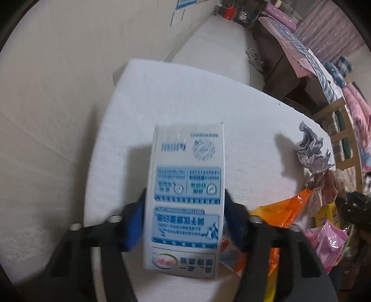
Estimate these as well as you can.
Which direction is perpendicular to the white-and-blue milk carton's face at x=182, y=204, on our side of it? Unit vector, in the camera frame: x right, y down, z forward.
x=-0.14, y=-0.34, z=-0.93
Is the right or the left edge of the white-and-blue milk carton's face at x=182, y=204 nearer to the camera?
Right
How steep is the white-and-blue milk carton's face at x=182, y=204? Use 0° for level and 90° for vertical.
22°
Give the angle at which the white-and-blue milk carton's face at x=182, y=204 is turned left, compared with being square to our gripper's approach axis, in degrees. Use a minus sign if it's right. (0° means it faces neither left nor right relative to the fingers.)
10
